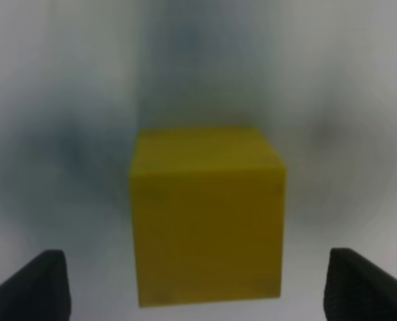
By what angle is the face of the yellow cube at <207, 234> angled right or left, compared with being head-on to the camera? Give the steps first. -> Normal (right, down, forward): x=0.07, y=0.30, z=-0.95
Result: 6 deg right
